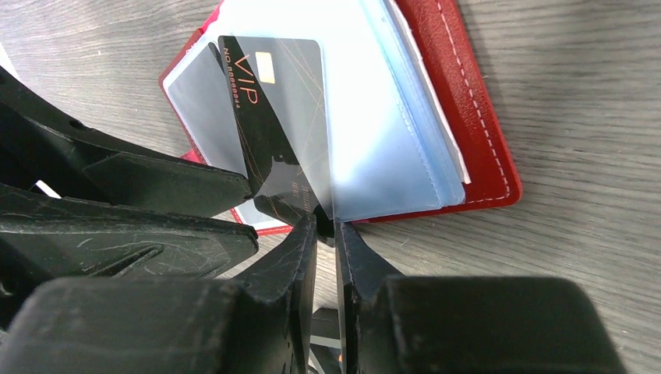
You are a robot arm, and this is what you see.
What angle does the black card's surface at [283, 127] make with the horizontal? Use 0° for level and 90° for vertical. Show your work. Normal (right, down, forward): x=-0.61, y=0.42, z=-0.67
Up: x=-0.61, y=0.43, z=-0.67
Result: 1°
